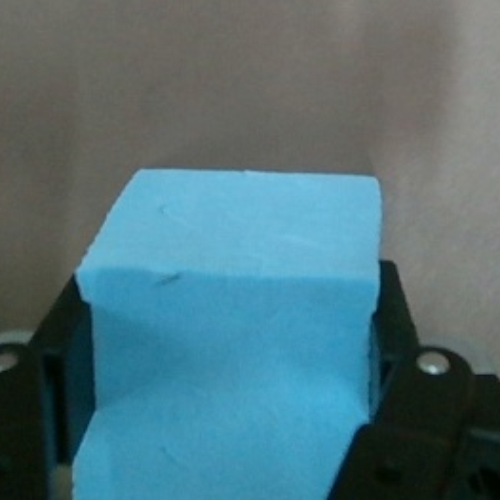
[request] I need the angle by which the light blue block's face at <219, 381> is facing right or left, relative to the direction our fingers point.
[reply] Left by 2°
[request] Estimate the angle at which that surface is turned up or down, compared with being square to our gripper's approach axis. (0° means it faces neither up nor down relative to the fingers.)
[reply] Down by 3°
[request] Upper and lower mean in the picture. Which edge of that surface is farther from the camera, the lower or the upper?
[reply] The lower edge
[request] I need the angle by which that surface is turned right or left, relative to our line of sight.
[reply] Left by 8°
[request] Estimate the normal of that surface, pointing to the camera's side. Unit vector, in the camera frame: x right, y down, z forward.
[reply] [-0.08, 0.40, -0.91]
